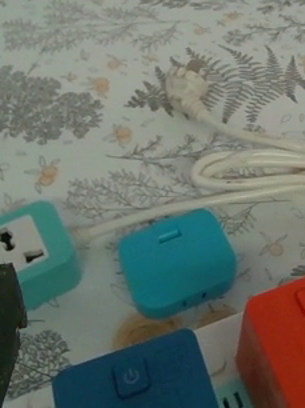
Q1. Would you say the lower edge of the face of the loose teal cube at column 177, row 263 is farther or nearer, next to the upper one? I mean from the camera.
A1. Nearer.

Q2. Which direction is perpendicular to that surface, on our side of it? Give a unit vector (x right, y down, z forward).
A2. (-0.06, -0.54, -0.84)

